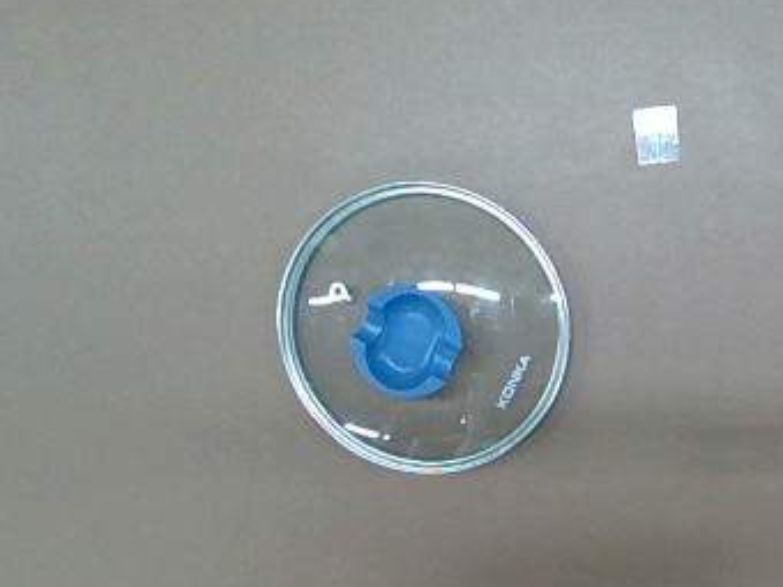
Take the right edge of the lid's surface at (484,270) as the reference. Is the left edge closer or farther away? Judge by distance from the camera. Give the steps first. Normal (right, down, forward): x=-0.25, y=0.07, z=-0.97
Result: farther away
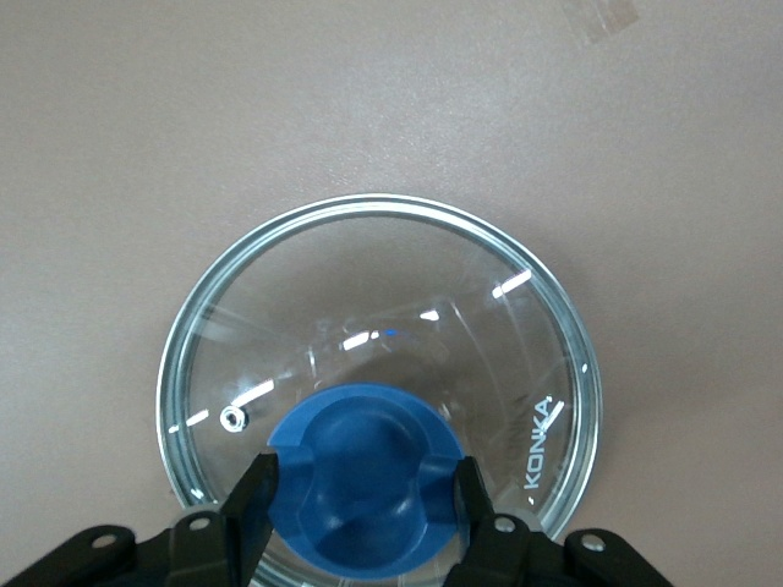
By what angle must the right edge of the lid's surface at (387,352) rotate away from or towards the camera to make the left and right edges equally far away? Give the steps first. Normal (right, down, forward): x=-0.03, y=0.11, z=-0.99
Result: turn it 2 deg away from the camera
